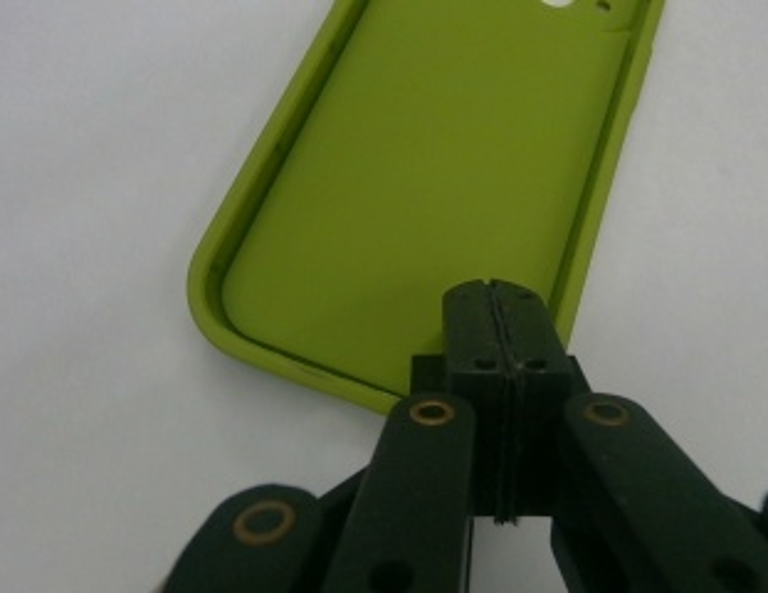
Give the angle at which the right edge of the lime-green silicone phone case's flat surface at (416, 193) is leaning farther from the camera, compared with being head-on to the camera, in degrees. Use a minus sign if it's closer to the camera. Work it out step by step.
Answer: Normal (right, down, forward): x=0.01, y=-0.27, z=-0.96
Result: 4
